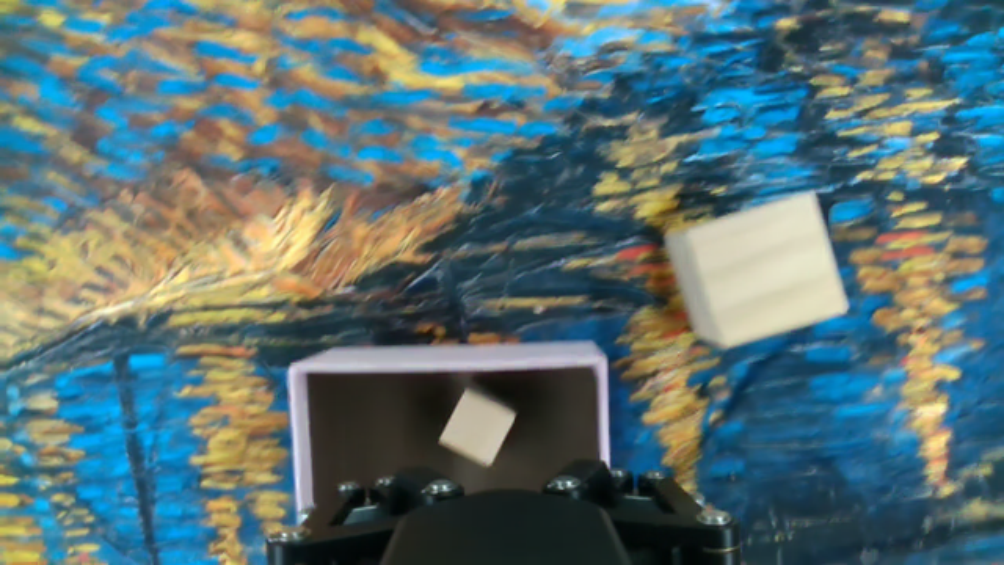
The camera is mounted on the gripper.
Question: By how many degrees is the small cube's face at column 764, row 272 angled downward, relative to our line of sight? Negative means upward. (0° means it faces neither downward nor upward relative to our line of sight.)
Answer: 1

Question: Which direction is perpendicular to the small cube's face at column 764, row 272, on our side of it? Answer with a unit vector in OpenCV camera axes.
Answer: [-0.04, 0.03, -1.00]

